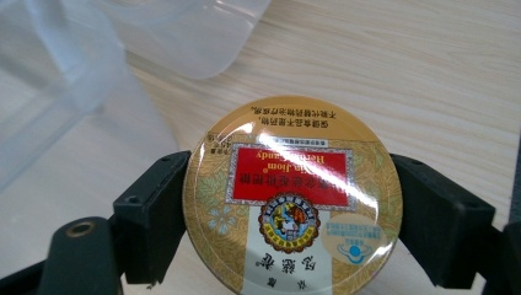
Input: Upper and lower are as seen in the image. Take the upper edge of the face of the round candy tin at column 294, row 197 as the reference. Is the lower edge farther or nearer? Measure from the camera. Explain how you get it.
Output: Normal (right, down, forward): x=-0.03, y=-0.37, z=-0.93
Result: nearer
